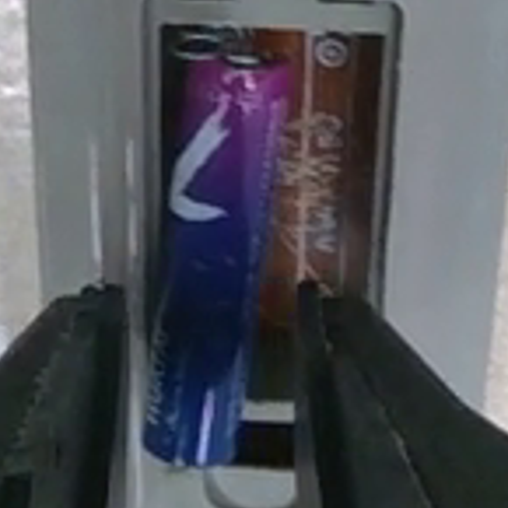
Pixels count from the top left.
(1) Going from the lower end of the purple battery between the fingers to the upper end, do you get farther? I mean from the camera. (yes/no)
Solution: No
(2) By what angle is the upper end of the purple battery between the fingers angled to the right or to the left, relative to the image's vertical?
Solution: 7 degrees to the right
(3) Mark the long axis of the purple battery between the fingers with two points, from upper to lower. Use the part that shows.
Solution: (237, 57) and (185, 466)
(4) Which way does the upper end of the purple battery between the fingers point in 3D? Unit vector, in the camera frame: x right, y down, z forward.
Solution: [0.12, -0.90, -0.43]
